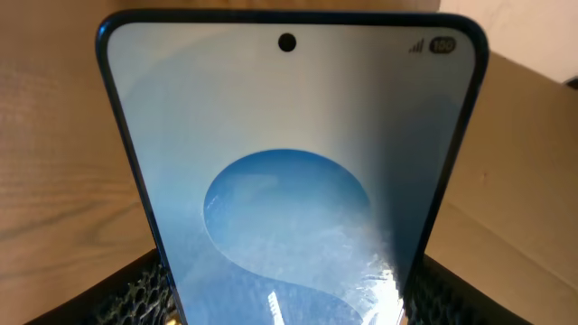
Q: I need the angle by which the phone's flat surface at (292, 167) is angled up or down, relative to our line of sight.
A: down by 27 degrees
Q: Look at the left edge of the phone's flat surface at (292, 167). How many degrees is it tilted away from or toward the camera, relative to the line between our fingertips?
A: away from the camera by 3 degrees
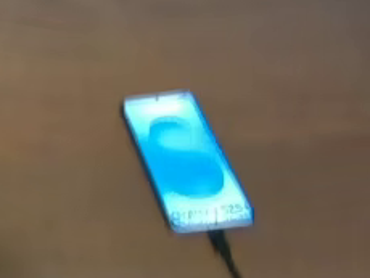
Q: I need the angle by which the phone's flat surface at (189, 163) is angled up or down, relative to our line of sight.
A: up by 36 degrees
